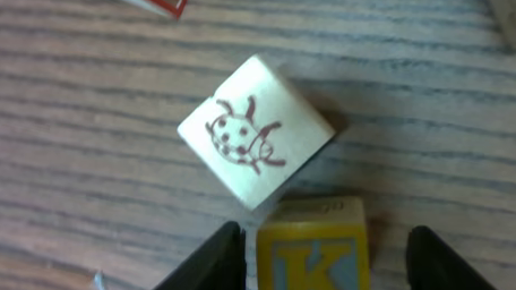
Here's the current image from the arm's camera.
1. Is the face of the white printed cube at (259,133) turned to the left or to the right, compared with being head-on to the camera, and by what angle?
14 degrees left
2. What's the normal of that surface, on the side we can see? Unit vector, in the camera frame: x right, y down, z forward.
(-0.25, 0.07, -0.96)
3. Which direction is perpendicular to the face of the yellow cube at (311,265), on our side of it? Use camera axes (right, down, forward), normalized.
(-0.25, 0.08, -0.96)
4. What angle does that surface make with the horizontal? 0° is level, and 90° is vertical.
1 degree
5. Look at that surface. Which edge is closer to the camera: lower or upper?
Upper
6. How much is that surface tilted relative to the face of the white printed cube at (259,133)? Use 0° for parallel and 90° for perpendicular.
0 degrees
